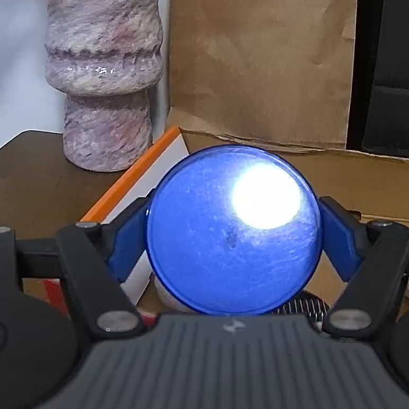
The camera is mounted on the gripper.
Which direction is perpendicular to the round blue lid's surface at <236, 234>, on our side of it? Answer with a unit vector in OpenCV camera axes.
x=-0.05, y=-0.18, z=-0.98
